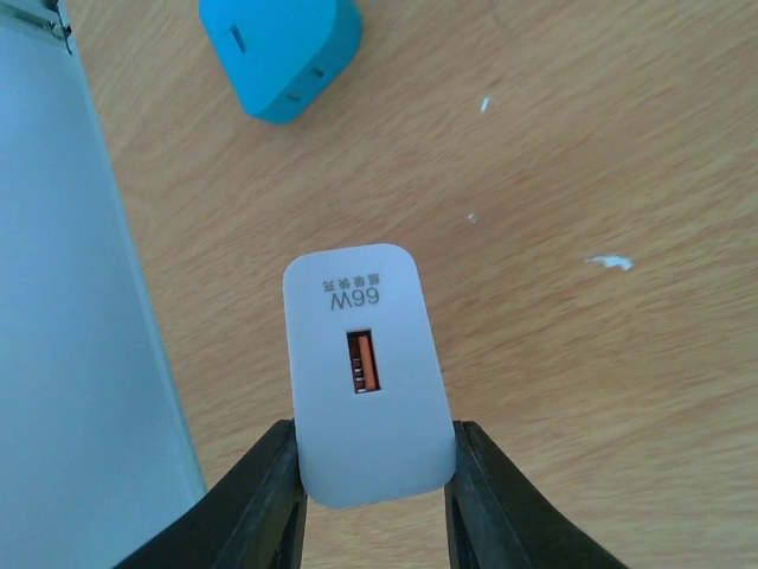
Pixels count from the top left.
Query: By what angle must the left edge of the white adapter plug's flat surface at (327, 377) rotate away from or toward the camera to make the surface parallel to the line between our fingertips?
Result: Turn it 6 degrees away from the camera.
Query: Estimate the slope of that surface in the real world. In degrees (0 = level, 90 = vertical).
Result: 44 degrees.
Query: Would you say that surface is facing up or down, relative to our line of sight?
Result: Up.
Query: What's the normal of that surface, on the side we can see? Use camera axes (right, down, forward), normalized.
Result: (0.10, -0.36, -0.93)
